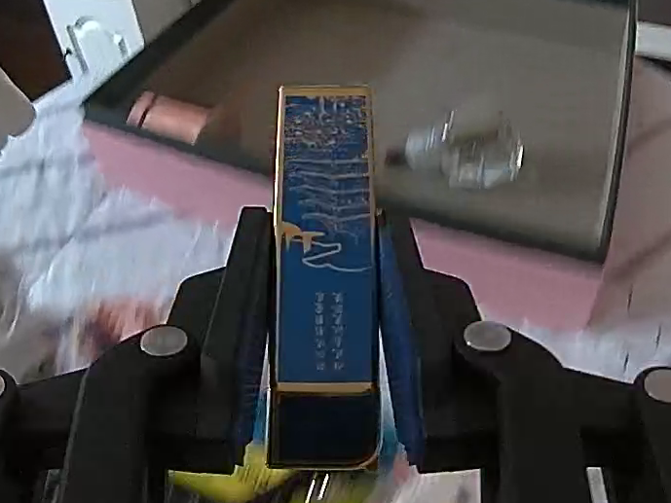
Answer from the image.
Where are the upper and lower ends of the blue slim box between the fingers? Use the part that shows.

(321, 87) and (327, 468)

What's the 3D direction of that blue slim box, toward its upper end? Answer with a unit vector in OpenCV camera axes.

[-0.03, -0.94, 0.35]

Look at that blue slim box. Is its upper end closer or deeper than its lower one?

Deeper.

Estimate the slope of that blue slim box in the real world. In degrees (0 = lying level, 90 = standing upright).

18°.

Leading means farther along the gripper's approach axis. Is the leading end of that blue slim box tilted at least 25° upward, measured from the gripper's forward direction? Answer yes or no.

Yes.

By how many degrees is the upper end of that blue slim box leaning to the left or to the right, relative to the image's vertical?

1° left.

